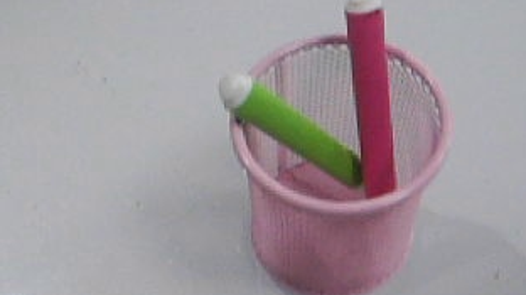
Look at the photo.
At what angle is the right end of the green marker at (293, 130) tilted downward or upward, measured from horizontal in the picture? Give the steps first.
Ends: right (364, 179); left (221, 80)
Result: 35° down

